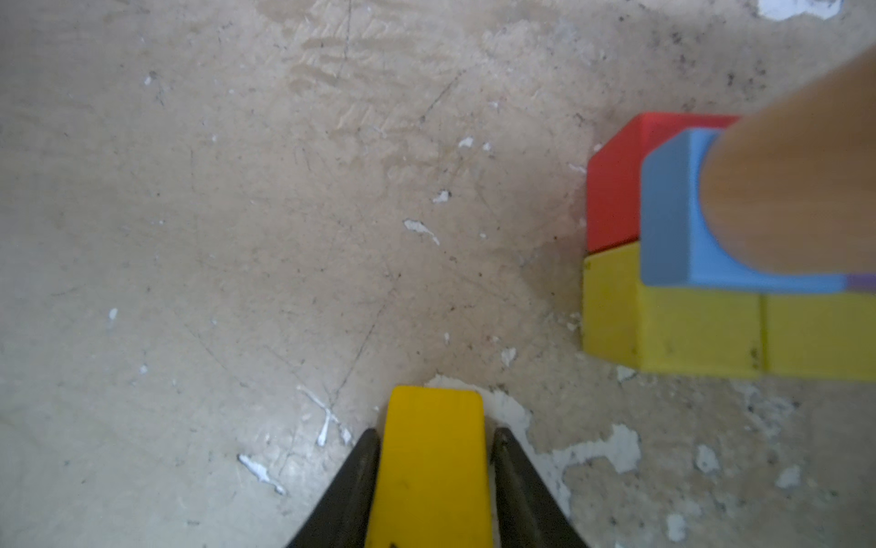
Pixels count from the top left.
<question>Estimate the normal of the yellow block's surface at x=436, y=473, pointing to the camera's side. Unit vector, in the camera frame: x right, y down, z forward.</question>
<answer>(0.03, -0.62, -0.79)</answer>
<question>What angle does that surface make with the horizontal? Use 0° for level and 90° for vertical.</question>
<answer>34°</answer>
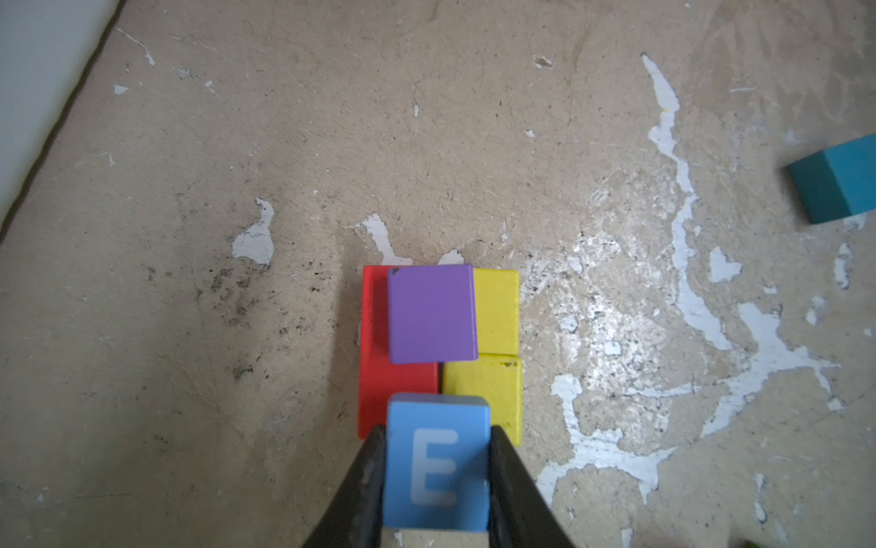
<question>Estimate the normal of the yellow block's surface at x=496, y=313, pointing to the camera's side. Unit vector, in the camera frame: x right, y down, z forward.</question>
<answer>(-0.01, -0.10, -0.99)</answer>
